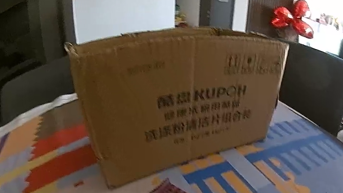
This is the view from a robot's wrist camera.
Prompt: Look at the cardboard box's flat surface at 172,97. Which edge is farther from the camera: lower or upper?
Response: lower

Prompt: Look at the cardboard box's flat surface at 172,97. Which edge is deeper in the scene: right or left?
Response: right

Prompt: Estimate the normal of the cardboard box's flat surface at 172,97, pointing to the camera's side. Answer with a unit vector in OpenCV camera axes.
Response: (0.39, 0.34, -0.86)

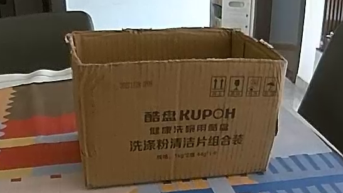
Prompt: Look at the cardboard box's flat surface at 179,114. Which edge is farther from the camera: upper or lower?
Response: lower

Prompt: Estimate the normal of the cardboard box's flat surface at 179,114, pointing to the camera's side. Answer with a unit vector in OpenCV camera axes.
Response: (0.25, 0.40, -0.88)

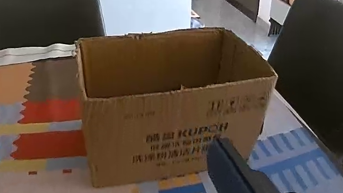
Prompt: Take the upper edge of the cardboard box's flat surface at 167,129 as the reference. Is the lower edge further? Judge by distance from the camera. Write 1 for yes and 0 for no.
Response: 1

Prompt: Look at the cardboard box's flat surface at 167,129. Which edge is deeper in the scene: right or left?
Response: right

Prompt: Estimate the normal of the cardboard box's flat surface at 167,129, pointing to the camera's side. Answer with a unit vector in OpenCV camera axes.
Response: (0.28, 0.59, -0.76)

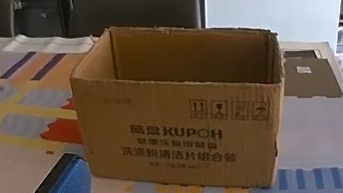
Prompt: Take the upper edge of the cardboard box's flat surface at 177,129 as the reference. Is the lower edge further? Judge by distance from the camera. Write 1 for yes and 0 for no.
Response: 1

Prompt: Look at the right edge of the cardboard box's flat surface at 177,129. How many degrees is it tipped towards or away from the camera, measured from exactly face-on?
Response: 13 deg towards

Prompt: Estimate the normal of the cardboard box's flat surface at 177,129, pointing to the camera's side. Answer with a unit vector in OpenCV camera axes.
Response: (-0.19, 0.55, -0.82)

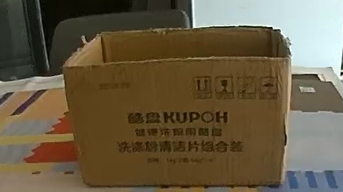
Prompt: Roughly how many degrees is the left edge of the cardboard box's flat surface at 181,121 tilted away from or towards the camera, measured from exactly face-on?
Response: 8 deg away

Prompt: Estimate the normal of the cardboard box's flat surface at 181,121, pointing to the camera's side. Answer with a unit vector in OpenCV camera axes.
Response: (-0.14, 0.39, -0.91)

